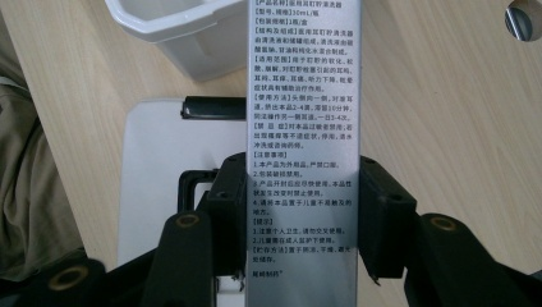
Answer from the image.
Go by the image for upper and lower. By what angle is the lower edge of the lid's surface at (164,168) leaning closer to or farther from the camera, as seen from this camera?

0 degrees

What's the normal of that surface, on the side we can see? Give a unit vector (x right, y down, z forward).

(0.06, -0.04, -1.00)

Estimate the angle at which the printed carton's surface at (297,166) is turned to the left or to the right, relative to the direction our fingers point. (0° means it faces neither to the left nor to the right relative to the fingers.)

To the right by 3 degrees

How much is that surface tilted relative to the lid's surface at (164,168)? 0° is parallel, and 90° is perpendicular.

1 degree

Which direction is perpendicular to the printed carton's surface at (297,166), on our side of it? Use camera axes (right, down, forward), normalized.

(0.06, -0.03, -1.00)

